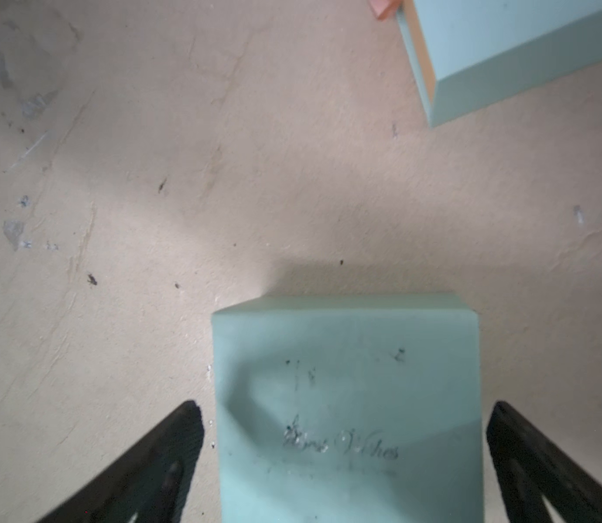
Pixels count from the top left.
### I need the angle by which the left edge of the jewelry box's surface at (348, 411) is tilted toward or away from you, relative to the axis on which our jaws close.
11° away

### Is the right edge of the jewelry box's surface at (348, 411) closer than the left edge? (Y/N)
Y

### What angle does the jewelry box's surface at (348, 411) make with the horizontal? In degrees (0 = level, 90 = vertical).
3°

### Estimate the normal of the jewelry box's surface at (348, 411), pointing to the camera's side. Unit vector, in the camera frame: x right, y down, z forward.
(-0.34, -0.02, -0.94)

